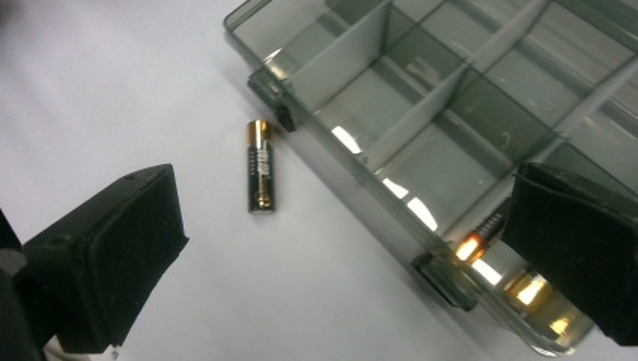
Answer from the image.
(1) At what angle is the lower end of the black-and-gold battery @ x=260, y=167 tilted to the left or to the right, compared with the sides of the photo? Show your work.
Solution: Ends: lower x=262, y=213; upper x=259, y=121
Result: 2° right
